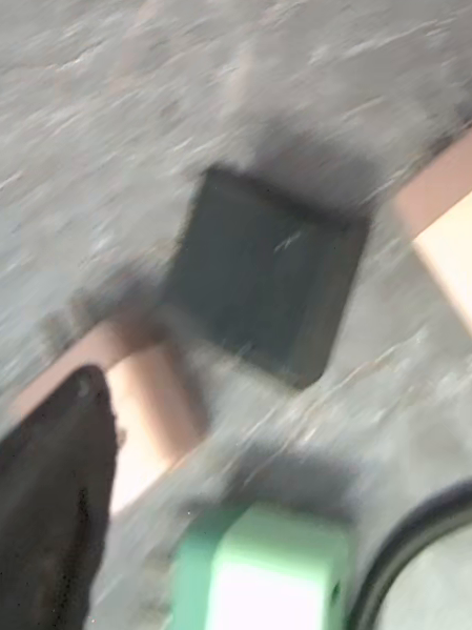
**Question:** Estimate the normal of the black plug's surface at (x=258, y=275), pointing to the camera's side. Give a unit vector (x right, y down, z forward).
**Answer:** x=-0.44, y=0.10, z=-0.89

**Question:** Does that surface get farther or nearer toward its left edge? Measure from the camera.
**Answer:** farther

